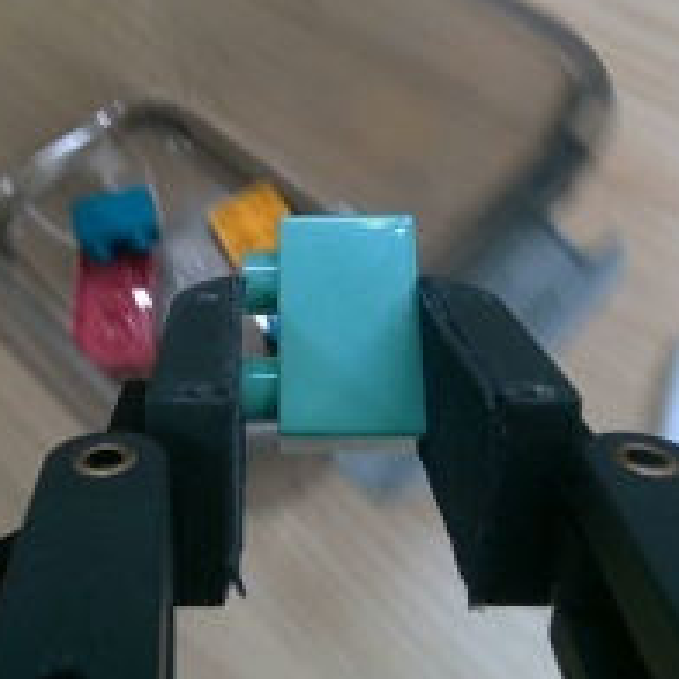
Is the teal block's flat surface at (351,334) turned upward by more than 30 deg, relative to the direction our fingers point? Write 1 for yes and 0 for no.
1
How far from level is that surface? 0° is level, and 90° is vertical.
9 deg
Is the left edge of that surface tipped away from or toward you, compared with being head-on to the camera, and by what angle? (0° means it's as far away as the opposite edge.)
5 deg toward
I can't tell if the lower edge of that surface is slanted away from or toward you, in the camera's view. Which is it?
toward
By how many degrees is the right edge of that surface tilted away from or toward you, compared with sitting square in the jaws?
2 deg toward
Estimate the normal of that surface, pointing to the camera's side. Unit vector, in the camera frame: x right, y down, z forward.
x=0.07, y=-0.31, z=-0.95
